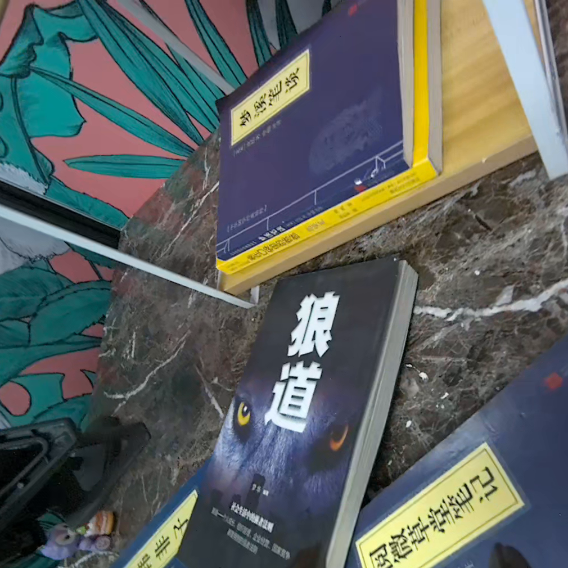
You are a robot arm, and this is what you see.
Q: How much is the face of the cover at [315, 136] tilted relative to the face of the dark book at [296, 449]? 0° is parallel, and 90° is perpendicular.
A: 14 deg
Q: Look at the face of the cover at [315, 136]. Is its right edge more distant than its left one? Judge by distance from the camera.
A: no
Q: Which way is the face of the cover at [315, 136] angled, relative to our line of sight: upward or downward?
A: up
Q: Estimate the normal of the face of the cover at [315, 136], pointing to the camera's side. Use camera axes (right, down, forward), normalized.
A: (-0.80, -0.24, -0.55)
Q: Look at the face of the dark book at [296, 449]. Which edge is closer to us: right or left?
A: right
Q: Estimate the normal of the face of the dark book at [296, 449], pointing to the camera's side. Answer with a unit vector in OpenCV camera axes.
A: (-0.76, -0.46, -0.45)
